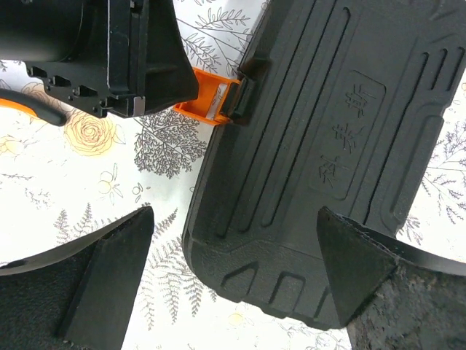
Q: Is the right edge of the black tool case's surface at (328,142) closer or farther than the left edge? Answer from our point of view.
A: farther
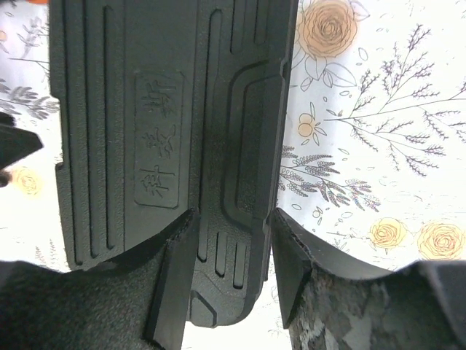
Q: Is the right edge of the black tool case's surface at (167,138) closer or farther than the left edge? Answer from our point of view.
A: closer
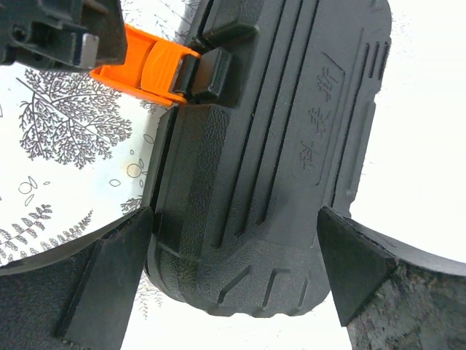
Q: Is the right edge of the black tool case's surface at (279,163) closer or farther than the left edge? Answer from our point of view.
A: farther
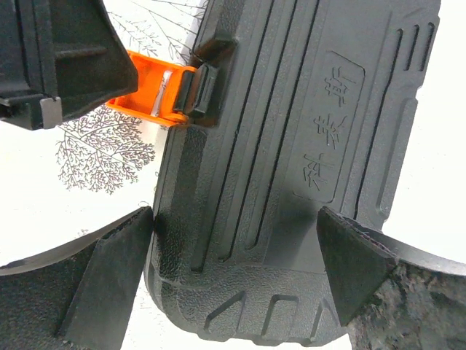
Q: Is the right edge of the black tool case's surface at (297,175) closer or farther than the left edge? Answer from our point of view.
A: farther
